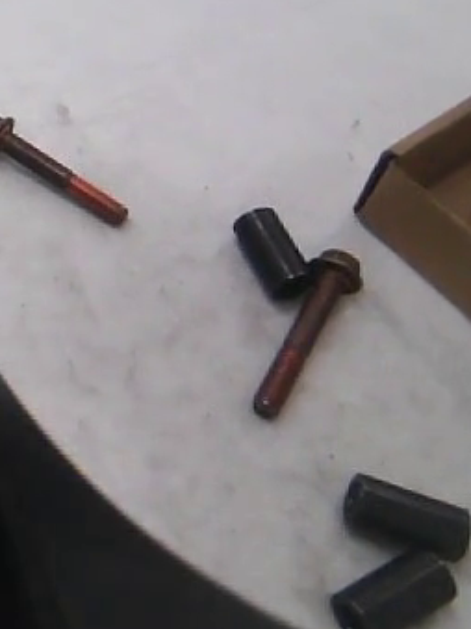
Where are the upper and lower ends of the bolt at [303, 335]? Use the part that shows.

[346, 252] and [261, 417]

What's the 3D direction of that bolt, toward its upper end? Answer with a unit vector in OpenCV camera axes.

[0.42, -0.77, 0.47]

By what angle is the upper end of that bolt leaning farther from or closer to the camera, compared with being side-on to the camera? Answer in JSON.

{"direction": "farther", "degrees": 29}

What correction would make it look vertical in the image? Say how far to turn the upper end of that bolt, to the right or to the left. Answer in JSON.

{"turn": "left", "degrees": 27}

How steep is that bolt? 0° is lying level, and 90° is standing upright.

6°

